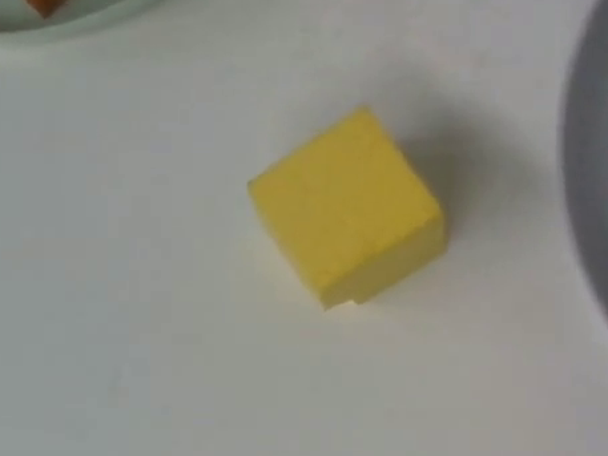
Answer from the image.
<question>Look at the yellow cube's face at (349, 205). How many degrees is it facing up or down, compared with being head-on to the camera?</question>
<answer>17 degrees up</answer>
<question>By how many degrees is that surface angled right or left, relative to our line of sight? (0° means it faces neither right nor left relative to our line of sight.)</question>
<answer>6 degrees left</answer>
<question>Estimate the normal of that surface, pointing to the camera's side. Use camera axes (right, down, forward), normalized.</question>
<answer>[-0.13, -0.28, -0.95]</answer>
